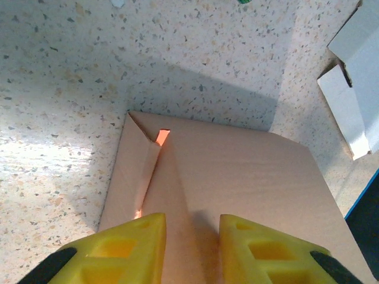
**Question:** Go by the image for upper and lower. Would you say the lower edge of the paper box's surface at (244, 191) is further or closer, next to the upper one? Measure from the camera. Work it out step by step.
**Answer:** Normal (right, down, forward): x=0.54, y=-0.58, z=-0.61
Result: closer

